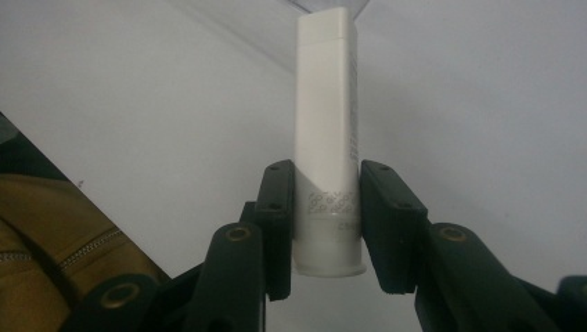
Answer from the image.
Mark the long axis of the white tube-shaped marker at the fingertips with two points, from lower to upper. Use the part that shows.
(x=328, y=276) and (x=323, y=8)
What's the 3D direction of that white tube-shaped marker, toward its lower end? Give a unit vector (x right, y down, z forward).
x=0.01, y=0.99, z=-0.10
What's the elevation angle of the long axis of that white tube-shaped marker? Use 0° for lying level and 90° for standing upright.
3 deg
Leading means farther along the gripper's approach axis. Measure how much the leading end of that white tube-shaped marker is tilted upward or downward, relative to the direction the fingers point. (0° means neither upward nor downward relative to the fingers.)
up by 66 deg
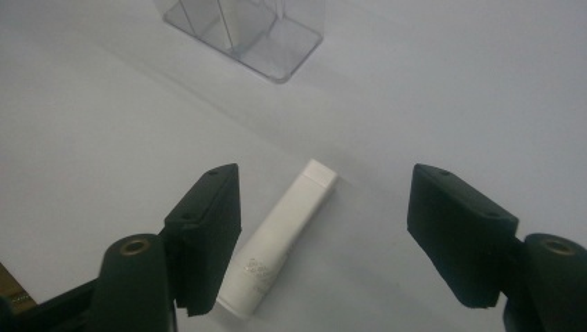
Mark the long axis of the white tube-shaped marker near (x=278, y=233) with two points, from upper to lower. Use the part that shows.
(x=324, y=166) and (x=227, y=308)
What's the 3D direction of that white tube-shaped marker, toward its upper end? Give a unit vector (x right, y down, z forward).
x=0.55, y=-0.76, z=0.34
